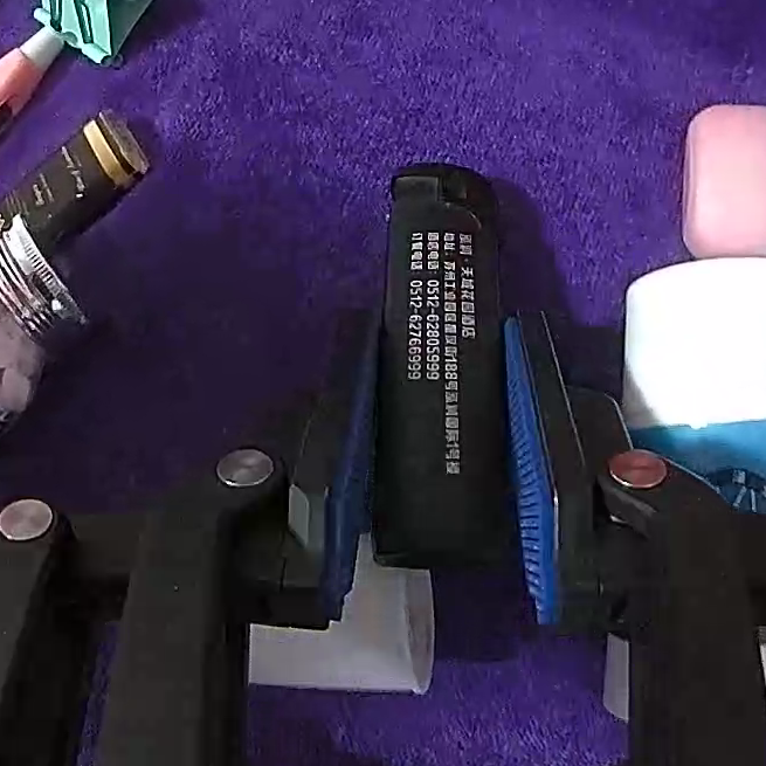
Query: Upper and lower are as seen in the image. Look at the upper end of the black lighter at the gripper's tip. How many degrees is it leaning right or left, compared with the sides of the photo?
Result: 1 degree right.
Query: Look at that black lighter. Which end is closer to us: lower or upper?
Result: Lower.
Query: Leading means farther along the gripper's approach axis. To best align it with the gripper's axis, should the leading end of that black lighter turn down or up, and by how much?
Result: Turn it 45 degrees down.
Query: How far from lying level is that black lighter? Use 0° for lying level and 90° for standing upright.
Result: 1 degree.
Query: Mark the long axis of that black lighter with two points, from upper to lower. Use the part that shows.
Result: 443,165 and 438,569
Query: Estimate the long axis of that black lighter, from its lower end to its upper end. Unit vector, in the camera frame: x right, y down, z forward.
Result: [0.04, -0.98, 0.20]
